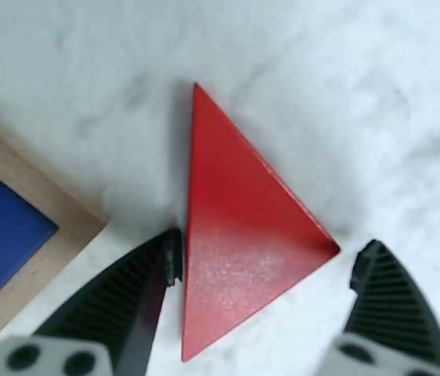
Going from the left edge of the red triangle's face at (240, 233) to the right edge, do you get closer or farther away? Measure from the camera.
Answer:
farther away
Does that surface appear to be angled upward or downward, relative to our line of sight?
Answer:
down
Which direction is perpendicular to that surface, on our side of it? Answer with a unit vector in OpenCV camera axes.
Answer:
(0.11, 0.33, -0.94)
